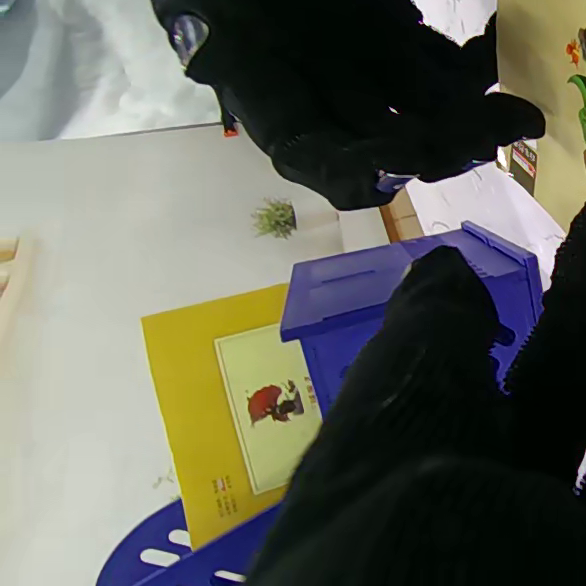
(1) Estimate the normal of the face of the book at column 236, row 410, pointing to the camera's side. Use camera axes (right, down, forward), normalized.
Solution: [-0.25, -0.03, -0.97]
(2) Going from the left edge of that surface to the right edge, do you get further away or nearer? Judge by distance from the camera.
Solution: nearer
